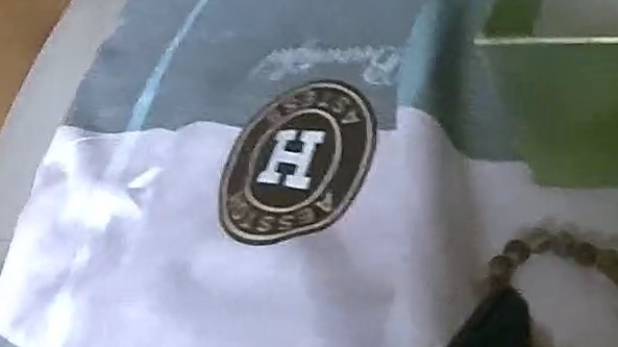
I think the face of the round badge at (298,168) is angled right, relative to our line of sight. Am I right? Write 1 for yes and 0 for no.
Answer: 0
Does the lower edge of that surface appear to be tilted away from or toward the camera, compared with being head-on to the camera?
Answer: Toward
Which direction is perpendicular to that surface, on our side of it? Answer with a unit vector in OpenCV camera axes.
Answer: x=-0.49, y=-0.55, z=-0.68
